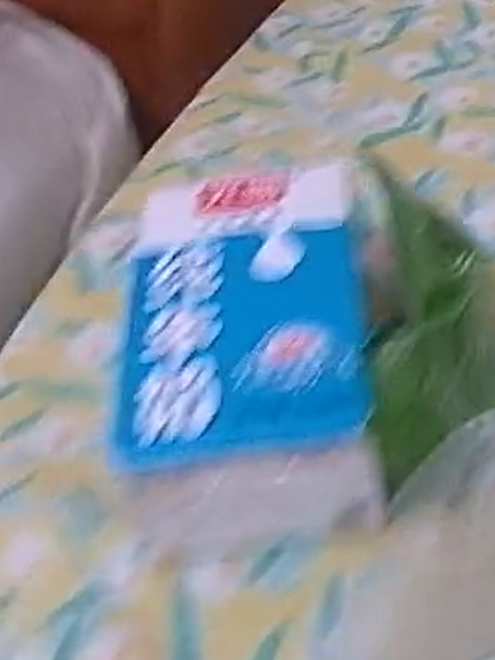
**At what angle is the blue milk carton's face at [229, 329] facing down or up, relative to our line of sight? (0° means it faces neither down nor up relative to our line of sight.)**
46 degrees up.

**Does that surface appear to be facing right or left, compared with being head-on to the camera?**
Left.

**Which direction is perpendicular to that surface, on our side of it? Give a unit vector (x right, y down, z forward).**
x=-0.17, y=-0.70, z=-0.69

